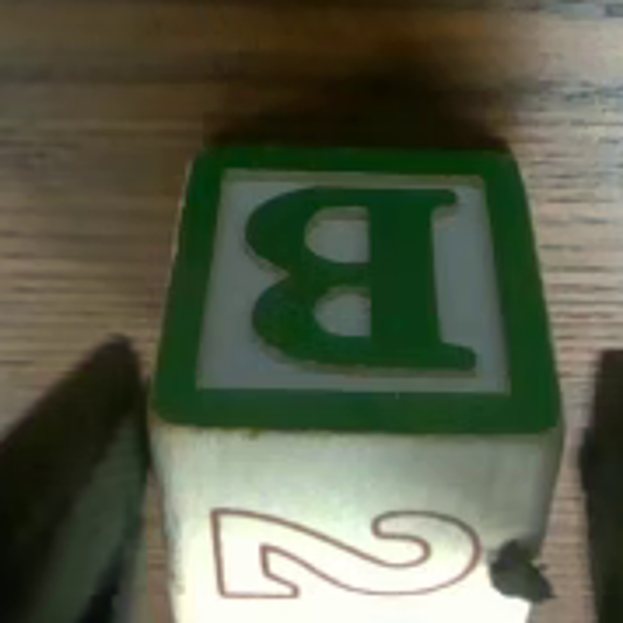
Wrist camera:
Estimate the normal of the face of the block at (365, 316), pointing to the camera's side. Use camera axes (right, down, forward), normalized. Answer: (-0.01, -0.54, -0.84)
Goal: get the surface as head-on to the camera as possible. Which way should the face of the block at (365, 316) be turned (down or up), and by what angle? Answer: Turn it down by 32 degrees
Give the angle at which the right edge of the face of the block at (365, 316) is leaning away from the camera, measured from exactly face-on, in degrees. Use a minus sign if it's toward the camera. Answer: 2
